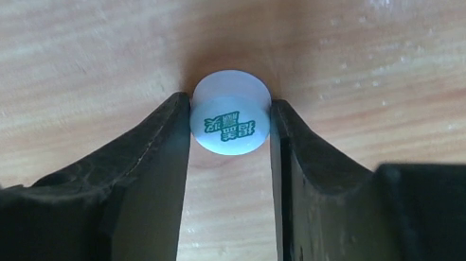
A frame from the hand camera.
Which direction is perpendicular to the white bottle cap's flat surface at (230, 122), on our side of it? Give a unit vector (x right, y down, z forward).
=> (0.00, 0.54, -0.84)
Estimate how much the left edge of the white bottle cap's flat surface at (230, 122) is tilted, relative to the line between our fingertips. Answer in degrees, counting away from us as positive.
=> -2
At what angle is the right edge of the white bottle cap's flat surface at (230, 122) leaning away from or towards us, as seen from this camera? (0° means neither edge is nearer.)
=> 0°.
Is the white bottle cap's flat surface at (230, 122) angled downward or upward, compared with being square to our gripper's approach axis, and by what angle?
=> Up by 28°.
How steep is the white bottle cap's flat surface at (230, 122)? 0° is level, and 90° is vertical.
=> 11°.
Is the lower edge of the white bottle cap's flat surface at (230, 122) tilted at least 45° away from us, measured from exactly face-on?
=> No.
